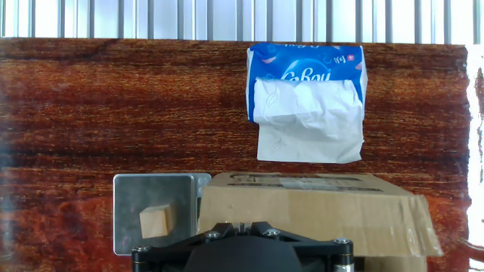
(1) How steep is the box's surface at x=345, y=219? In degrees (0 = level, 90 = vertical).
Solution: 31 degrees.
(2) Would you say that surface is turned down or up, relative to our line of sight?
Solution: Up.
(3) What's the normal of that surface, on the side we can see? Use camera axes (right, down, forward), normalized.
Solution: (-0.01, -0.54, -0.84)
